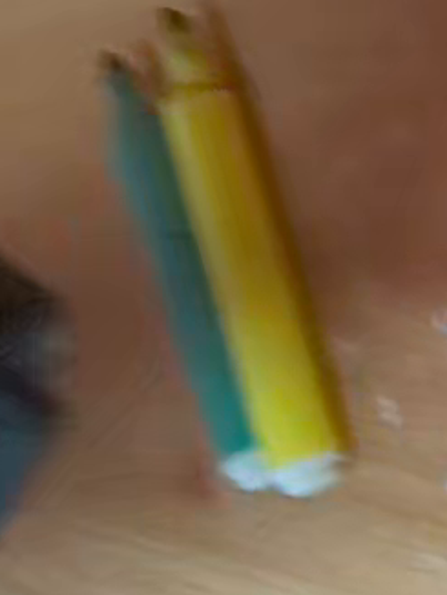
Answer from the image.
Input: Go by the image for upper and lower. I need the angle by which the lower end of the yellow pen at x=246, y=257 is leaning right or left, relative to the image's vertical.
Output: 16° right
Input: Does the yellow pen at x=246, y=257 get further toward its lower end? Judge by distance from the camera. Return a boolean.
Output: False
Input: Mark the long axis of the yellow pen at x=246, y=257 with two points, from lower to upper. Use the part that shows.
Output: x=315, y=493 and x=174, y=10
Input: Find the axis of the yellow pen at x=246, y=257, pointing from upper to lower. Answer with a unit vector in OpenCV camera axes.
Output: x=0.24, y=0.89, z=-0.38
